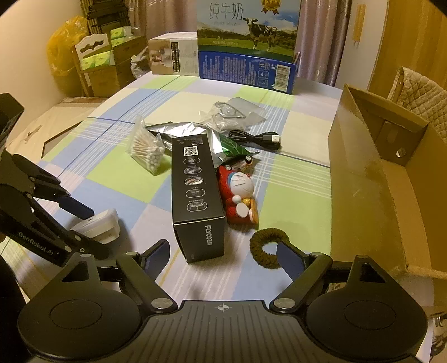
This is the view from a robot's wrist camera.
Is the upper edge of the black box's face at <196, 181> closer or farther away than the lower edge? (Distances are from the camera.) Farther away
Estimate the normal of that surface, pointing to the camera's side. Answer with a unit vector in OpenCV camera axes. x=0.00, y=-0.69, z=-0.72
